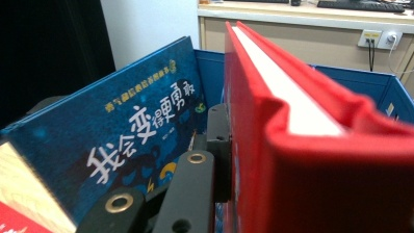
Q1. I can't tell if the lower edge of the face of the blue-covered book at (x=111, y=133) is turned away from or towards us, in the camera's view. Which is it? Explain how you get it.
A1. Normal (right, down, forward): x=0.88, y=0.09, z=-0.47
Result: Away from us

